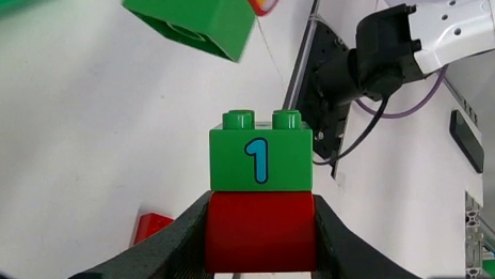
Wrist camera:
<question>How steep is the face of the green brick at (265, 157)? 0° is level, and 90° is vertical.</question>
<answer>50 deg</answer>
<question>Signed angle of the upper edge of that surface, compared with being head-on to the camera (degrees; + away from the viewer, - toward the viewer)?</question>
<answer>-2</answer>
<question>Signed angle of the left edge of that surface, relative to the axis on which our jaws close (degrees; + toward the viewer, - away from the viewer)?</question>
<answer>-1</answer>
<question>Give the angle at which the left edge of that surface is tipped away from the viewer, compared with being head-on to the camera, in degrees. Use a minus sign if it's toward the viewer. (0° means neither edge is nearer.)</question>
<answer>3</answer>
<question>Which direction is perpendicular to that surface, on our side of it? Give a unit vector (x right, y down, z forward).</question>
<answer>(-0.10, -0.01, -1.00)</answer>
